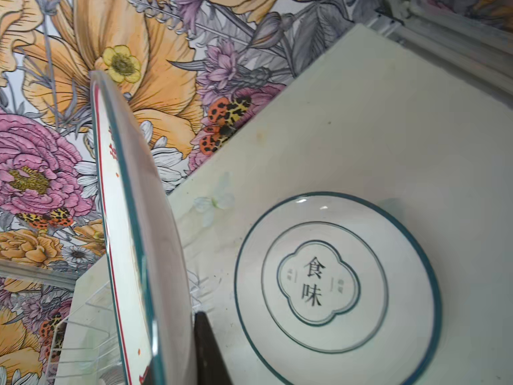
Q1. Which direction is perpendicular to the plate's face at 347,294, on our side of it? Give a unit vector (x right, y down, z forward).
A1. (-0.54, -0.38, -0.75)

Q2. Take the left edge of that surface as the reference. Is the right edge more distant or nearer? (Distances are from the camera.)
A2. nearer

